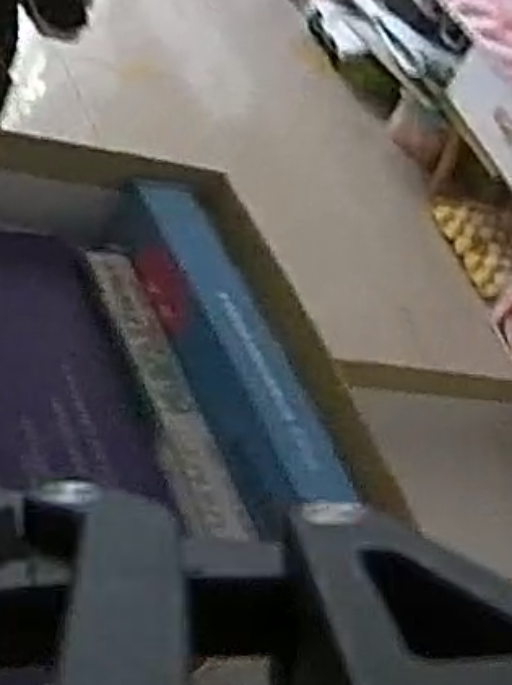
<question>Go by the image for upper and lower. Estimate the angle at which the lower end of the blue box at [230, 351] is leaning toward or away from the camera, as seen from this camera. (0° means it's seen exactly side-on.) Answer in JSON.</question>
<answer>{"direction": "toward", "degrees": 34}</answer>
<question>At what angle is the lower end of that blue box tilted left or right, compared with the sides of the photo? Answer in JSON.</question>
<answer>{"direction": "right", "degrees": 27}</answer>
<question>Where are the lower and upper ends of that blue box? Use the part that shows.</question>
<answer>[314, 525] and [139, 179]</answer>
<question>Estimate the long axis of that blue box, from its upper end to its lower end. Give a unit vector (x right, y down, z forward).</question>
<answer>[0.41, 0.74, -0.54]</answer>
